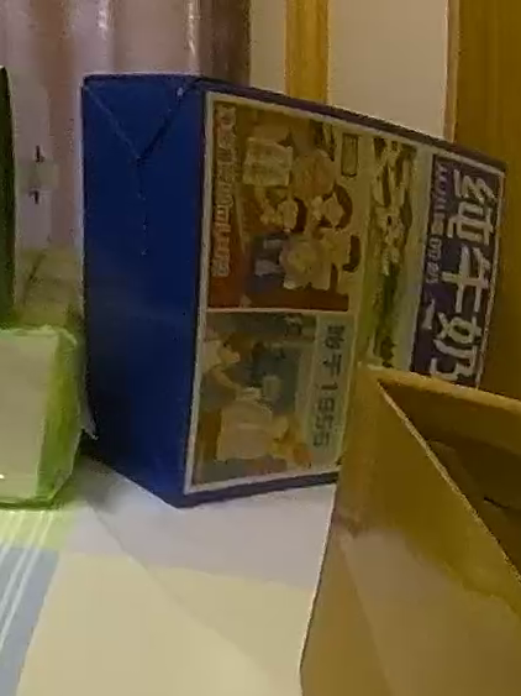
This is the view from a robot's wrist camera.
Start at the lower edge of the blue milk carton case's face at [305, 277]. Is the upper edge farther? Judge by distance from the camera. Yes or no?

No

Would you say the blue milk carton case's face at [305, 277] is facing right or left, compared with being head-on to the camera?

Right

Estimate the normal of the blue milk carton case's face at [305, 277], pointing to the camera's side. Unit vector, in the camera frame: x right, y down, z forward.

[0.70, 0.24, -0.68]

